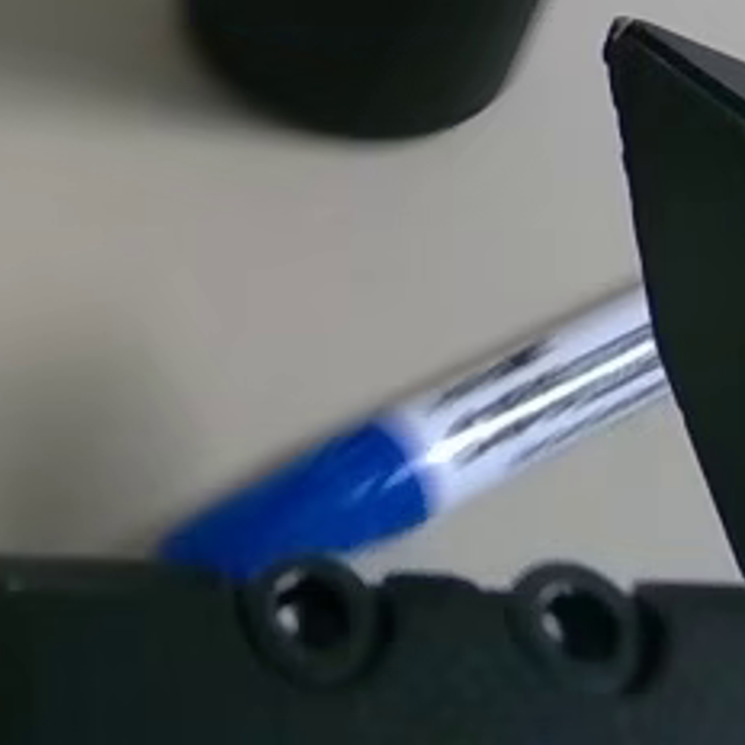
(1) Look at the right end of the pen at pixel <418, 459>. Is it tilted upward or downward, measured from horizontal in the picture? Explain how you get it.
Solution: Ends: right <668, 340>; left <170, 575>
Result: Upward.
